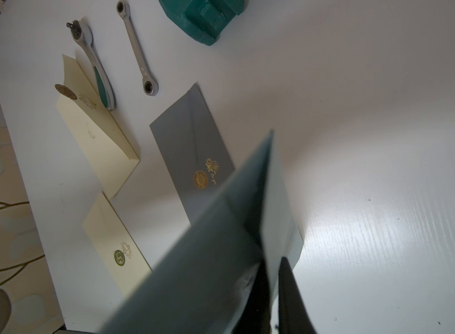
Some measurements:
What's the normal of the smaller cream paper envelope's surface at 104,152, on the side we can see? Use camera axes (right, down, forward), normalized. x=-0.55, y=0.14, z=-0.82
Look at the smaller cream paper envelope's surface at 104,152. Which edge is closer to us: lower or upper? the upper edge
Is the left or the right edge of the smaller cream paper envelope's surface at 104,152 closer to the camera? the right edge
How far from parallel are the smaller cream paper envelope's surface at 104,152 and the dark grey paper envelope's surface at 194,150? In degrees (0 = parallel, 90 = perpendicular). 1°
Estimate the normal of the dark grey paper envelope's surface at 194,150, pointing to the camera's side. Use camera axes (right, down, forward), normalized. x=-0.55, y=0.12, z=-0.83
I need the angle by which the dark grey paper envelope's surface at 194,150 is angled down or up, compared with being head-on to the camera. 4° down
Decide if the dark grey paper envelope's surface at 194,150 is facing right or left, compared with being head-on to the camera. left
